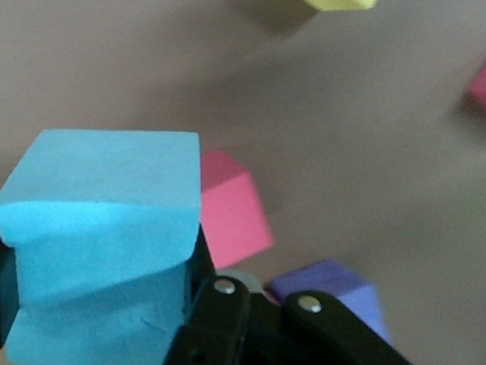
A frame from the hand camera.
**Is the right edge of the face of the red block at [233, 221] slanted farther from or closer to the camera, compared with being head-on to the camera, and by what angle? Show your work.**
Normal (right, down, forward): (0.39, 0.33, -0.86)
Result: farther from the camera by 24 degrees

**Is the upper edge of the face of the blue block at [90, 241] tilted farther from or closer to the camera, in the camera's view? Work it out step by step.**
Normal (right, down, forward): (0.14, 0.46, -0.88)
Result: closer to the camera

